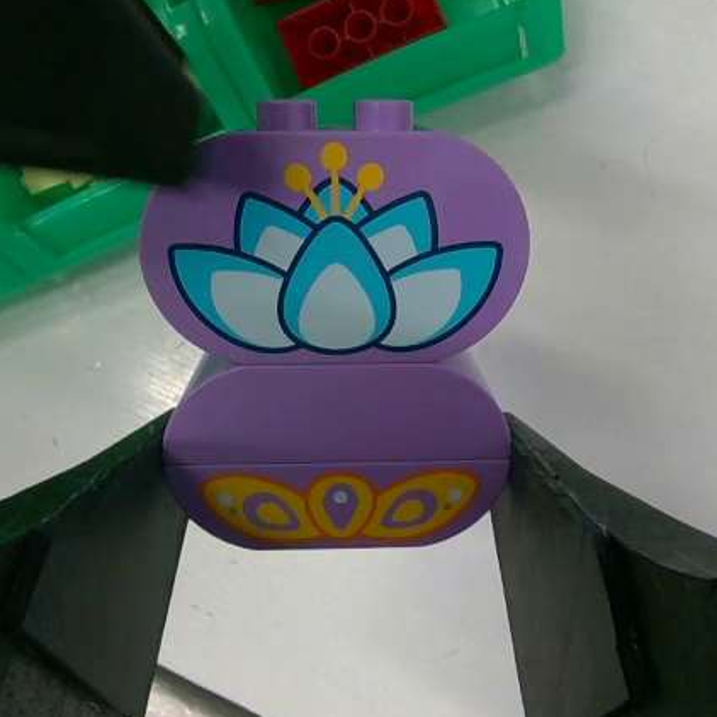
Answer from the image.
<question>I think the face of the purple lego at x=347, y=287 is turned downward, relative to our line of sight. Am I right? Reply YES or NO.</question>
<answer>YES</answer>
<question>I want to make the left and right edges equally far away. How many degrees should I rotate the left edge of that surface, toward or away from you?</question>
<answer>turn it away from me by 1°</answer>
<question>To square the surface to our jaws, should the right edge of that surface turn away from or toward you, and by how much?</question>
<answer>turn it toward me by 3°</answer>
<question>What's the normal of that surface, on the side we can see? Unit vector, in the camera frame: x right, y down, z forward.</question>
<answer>[0.04, 0.40, -0.92]</answer>
